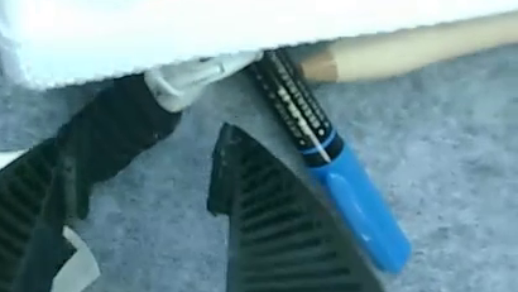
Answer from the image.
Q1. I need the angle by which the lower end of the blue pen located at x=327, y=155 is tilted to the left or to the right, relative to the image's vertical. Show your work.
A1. Ends: lower x=404, y=268; upper x=260, y=56
Result: To the right by 34 deg

